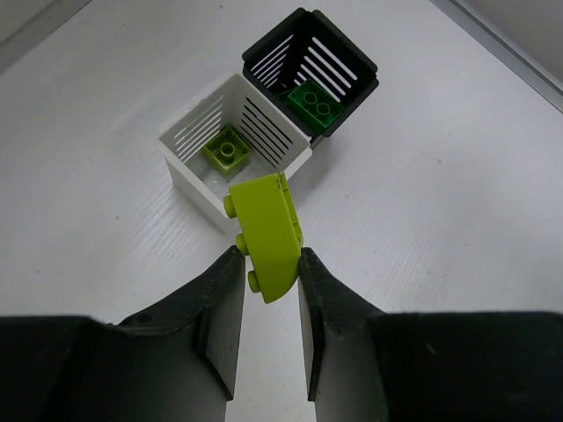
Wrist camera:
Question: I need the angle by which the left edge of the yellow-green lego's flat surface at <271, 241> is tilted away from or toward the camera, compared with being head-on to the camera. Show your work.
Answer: Normal (right, down, forward): x=-0.10, y=0.16, z=-0.98
Result: Away by 8 deg

